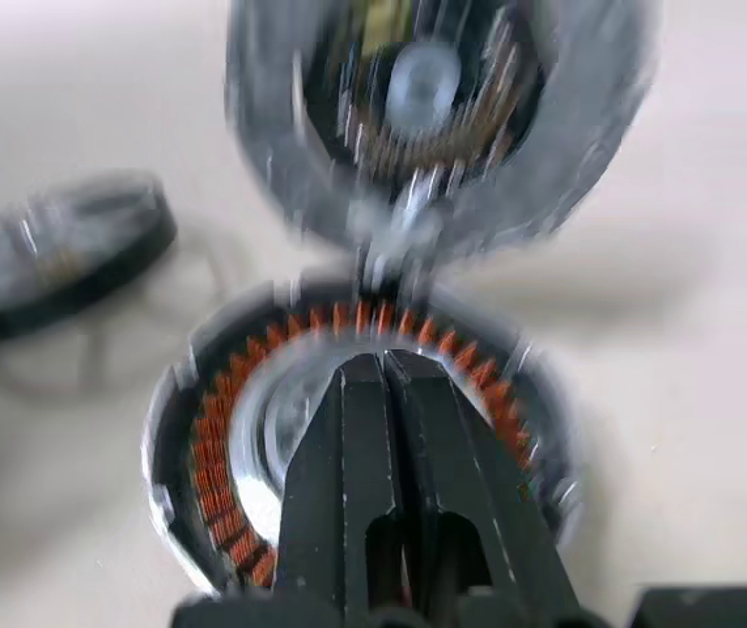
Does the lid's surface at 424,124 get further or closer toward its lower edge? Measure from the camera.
further

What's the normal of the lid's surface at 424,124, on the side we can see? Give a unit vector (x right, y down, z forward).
(-0.02, 0.49, -0.87)

